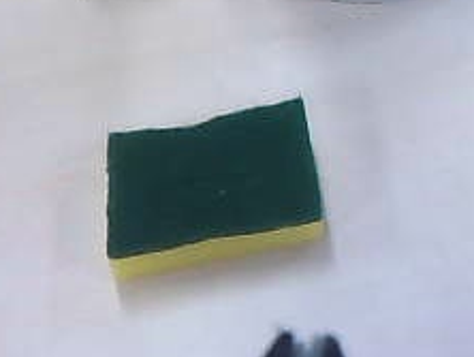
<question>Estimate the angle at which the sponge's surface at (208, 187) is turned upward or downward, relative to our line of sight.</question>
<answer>Upward by 29°.</answer>
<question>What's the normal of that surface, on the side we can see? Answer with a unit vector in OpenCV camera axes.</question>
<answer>(-0.10, -0.48, -0.87)</answer>
